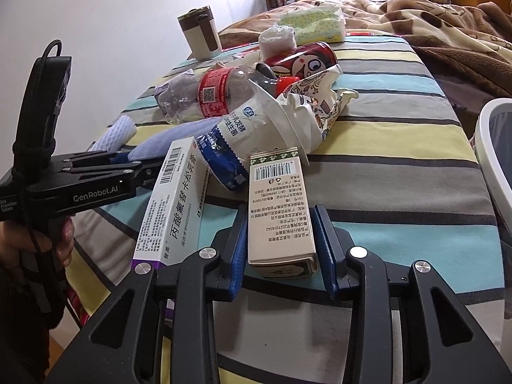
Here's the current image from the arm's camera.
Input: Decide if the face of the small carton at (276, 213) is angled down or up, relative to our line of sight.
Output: up
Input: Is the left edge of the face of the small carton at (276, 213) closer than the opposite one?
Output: no
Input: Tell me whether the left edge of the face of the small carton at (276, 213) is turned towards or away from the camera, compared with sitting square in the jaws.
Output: away
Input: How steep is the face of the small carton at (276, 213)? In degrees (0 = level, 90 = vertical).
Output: 1°
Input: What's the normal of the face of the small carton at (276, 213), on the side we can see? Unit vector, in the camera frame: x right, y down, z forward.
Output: (-0.27, -0.59, -0.76)
